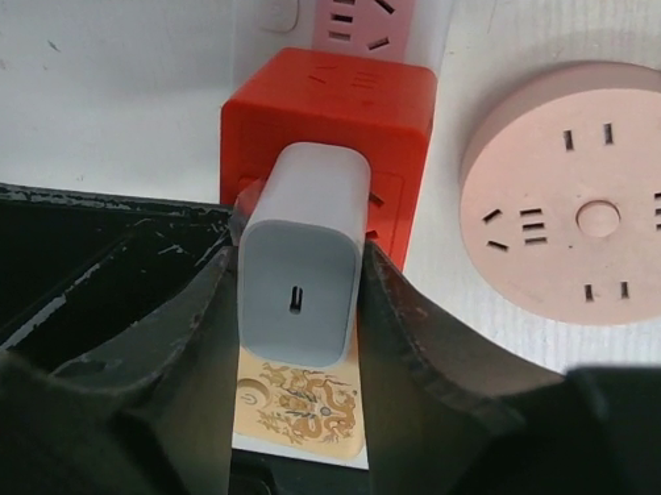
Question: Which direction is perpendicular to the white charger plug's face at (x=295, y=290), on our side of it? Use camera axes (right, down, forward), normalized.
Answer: x=-0.13, y=0.49, z=-0.86

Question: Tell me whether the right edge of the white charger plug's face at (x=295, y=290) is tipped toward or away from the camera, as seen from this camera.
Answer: toward

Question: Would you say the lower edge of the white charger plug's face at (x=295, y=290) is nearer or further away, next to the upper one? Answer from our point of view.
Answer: further away

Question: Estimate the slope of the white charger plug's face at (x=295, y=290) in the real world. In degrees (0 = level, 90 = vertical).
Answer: 8°

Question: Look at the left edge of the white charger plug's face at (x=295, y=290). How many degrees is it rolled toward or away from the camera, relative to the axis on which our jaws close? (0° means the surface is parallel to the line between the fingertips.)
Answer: 9° away

